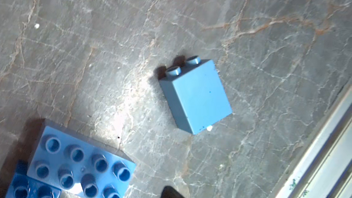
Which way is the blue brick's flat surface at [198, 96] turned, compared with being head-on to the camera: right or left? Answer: right
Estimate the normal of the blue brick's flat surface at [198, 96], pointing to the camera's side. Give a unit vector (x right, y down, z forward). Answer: (0.57, 0.11, -0.82)
